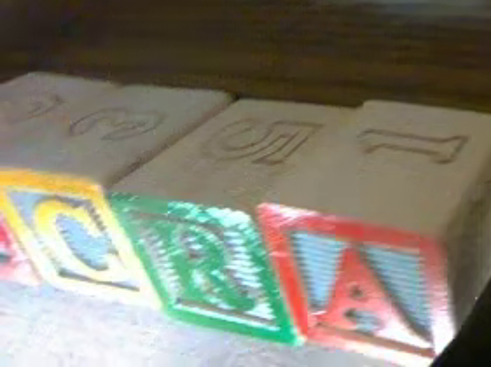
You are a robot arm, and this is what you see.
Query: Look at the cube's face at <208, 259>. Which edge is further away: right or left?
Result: left
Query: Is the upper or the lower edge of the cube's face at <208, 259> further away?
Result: lower
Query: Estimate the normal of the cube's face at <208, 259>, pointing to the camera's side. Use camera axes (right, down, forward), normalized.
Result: [-0.61, 0.56, -0.55]
